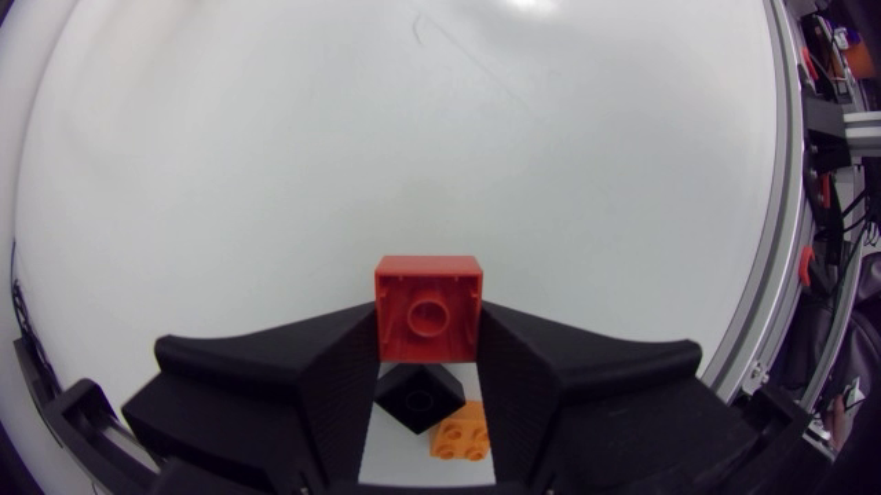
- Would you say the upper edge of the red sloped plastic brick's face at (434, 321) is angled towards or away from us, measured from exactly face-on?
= Towards.
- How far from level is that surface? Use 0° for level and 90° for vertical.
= 2 degrees.
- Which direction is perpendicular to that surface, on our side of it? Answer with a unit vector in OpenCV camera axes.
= (0.02, 0.14, -0.99)
